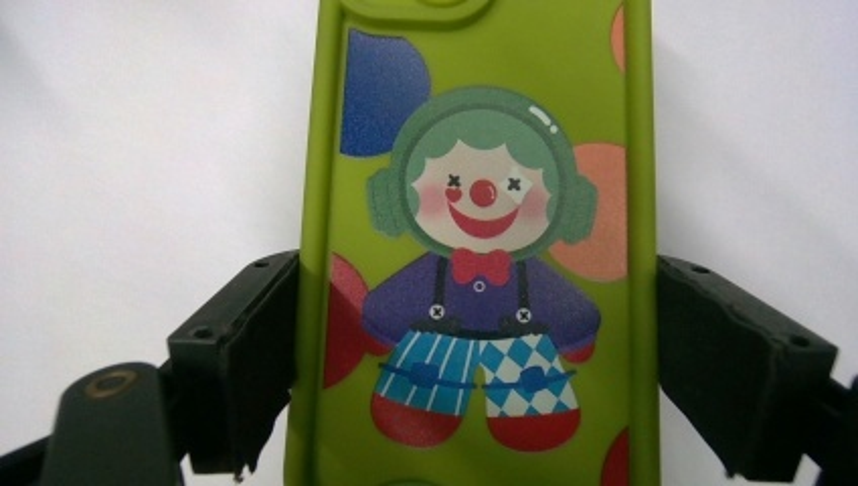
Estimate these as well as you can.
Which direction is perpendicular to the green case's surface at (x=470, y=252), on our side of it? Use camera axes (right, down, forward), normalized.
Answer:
(-0.01, -0.13, -0.99)
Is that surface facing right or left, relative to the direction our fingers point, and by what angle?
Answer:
Left by 1 degree
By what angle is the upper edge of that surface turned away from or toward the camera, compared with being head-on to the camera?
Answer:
Away by 6 degrees
